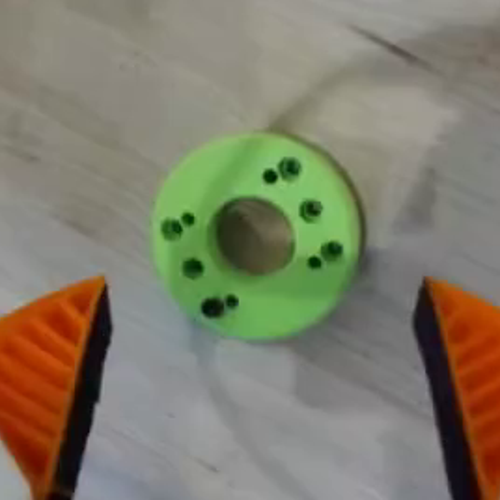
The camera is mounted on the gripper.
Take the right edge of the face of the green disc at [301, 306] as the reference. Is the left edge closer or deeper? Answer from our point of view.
deeper
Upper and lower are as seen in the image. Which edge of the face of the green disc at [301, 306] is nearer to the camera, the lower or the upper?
the upper edge
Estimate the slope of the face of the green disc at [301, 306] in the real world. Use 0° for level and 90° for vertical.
0 deg
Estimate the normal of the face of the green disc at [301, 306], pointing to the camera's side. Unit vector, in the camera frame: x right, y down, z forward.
[-0.21, 0.18, -0.96]
